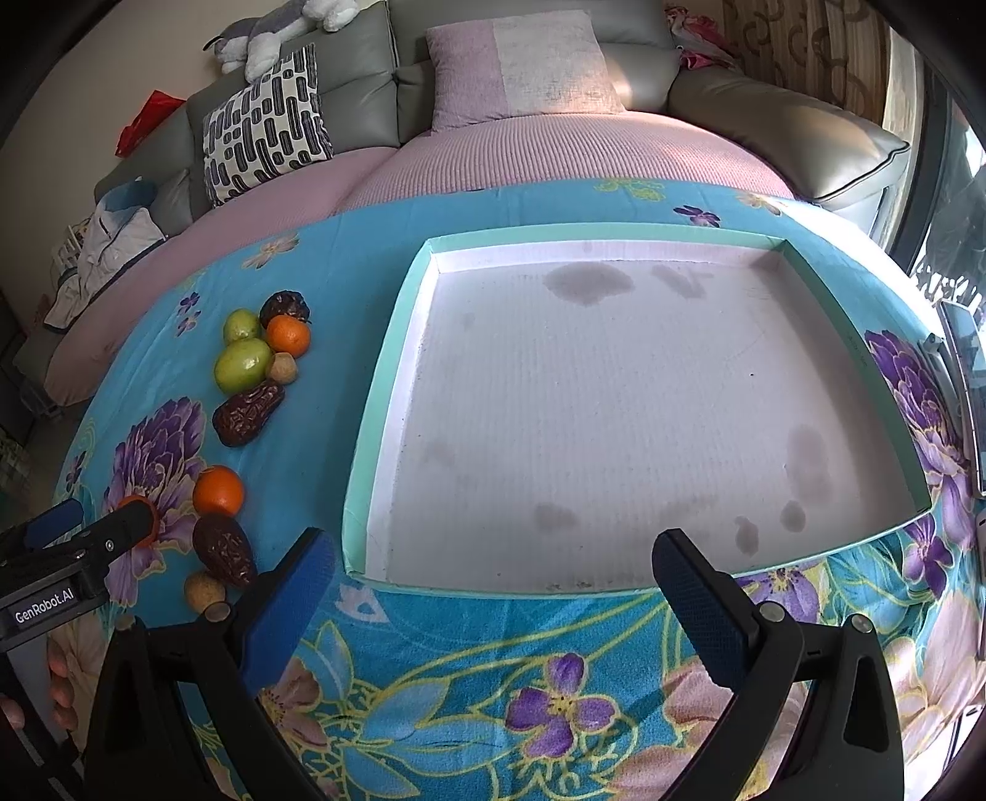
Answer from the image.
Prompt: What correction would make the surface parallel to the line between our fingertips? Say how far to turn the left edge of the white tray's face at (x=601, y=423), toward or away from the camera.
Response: turn it 9 deg toward the camera

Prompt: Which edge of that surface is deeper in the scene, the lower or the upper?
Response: the upper edge

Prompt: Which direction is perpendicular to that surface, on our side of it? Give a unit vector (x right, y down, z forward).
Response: x=-0.15, y=-0.58, z=-0.80

